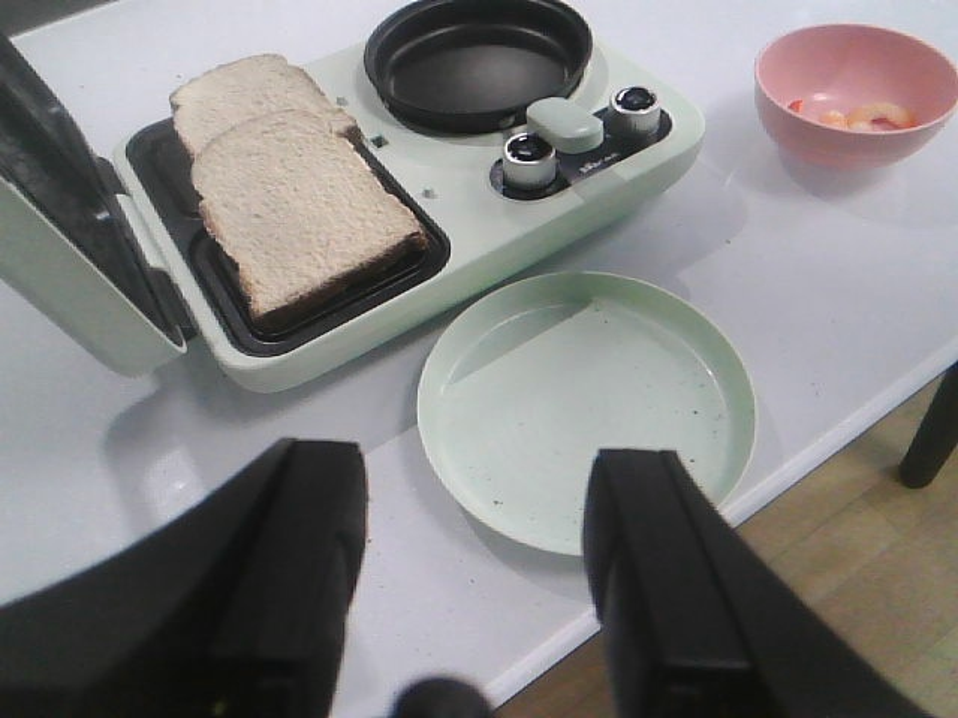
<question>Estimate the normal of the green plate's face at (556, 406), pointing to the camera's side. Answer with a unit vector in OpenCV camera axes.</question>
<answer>(-0.07, -0.59, -0.80)</answer>
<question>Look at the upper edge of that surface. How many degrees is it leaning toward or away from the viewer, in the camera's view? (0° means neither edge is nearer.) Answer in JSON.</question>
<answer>{"direction": "away", "degrees": 33}</answer>
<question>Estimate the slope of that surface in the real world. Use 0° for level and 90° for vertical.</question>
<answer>0°</answer>
